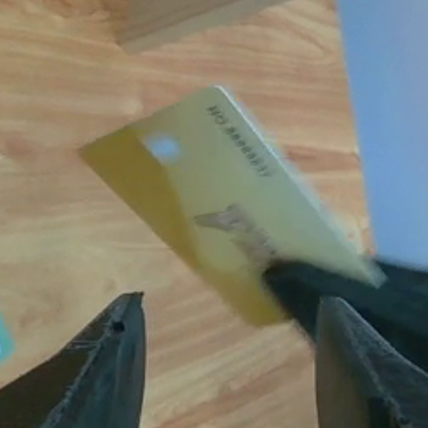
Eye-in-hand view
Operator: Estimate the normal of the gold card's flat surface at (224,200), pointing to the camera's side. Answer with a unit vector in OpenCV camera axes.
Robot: [-0.31, 0.68, -0.67]
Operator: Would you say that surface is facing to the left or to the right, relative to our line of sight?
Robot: Left.
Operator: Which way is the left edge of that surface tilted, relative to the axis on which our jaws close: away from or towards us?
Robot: Away.
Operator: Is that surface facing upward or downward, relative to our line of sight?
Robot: Down.
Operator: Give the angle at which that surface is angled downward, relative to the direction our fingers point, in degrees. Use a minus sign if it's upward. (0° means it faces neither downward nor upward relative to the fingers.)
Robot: -5
